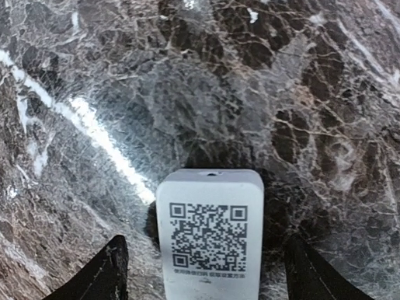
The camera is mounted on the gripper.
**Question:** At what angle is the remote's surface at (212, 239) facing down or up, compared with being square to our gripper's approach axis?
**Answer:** up by 24°

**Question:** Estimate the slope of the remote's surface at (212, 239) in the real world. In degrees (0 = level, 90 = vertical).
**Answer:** 1°

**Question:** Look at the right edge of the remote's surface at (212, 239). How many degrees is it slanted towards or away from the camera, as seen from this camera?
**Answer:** towards by 8°

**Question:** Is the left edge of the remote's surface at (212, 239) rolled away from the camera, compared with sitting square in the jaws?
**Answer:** yes

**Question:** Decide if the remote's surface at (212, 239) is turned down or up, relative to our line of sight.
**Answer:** down

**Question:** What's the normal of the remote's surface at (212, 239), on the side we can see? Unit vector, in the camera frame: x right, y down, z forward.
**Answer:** x=-0.17, y=0.16, z=-0.97

